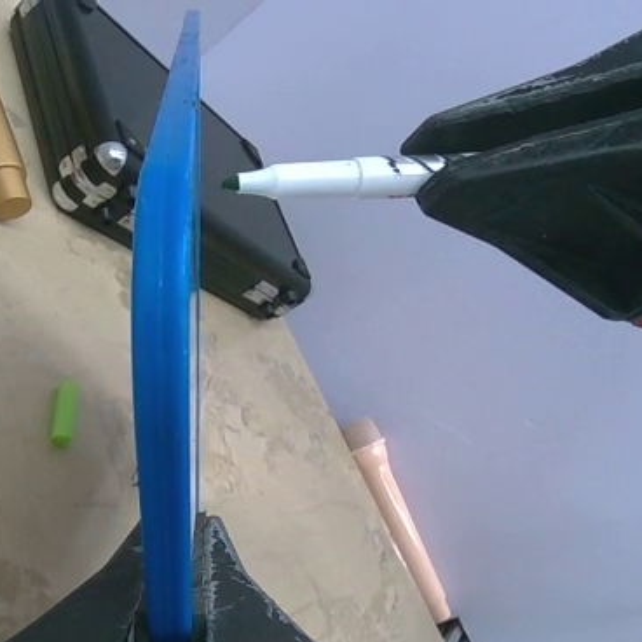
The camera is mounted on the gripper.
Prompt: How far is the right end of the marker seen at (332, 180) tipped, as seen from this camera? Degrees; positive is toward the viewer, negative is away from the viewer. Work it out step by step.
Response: Ends: right (446, 175); left (222, 185)
Axis, left to right (right, down, forward): x=0.95, y=-0.07, z=0.31
Result: -20

